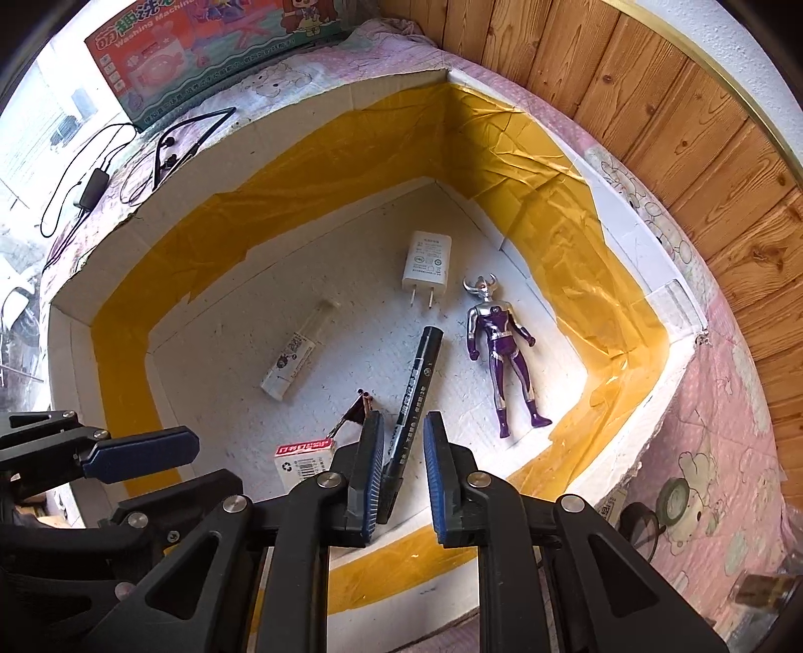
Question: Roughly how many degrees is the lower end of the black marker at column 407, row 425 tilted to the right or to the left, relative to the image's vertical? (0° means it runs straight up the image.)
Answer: to the left by 16 deg

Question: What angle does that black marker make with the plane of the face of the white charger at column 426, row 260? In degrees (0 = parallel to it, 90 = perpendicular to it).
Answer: 1 deg

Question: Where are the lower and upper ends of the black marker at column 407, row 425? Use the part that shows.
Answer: column 378, row 522 and column 434, row 326

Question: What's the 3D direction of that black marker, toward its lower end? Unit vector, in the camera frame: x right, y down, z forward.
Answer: (-0.27, 0.91, -0.31)

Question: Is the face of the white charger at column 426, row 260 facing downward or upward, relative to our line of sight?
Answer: upward

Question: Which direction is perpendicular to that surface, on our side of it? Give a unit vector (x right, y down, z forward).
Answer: (0.00, -0.34, -0.94)

